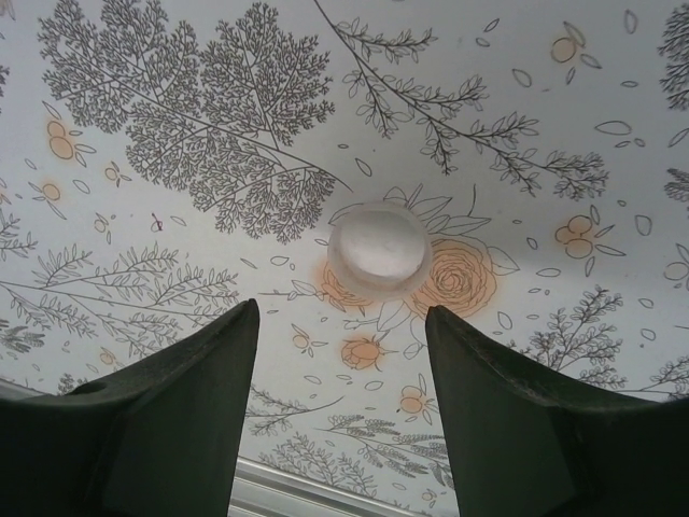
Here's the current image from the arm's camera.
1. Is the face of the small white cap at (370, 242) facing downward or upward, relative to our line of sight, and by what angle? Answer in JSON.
{"direction": "down", "degrees": 15}
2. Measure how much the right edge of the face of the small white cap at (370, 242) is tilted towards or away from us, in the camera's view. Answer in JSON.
{"direction": "towards", "degrees": 20}
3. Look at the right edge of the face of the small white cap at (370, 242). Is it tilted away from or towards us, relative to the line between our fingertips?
Towards.
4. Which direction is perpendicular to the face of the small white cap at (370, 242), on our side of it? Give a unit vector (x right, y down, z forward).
(-0.39, 0.27, -0.88)
